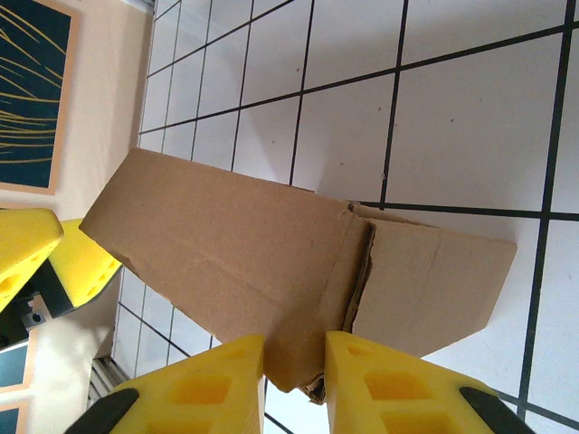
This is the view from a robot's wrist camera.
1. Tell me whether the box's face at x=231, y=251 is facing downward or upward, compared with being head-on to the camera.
up
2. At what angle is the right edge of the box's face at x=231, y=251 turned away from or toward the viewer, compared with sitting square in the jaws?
37° toward
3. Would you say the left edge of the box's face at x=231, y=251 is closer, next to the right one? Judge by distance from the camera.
no
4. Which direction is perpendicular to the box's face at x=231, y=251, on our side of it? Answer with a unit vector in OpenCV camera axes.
(-0.61, -0.29, -0.74)
